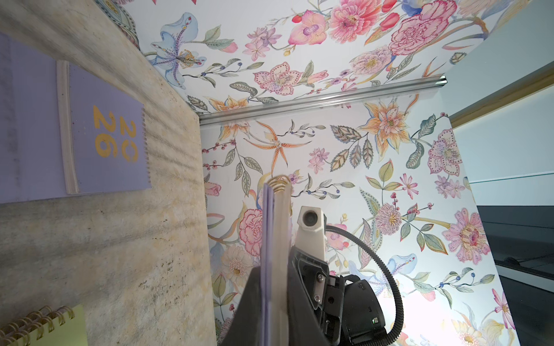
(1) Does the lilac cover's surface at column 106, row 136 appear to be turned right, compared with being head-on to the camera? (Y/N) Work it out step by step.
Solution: Normal (right, down, forward): x=0.99, y=-0.15, z=0.00
Result: Y
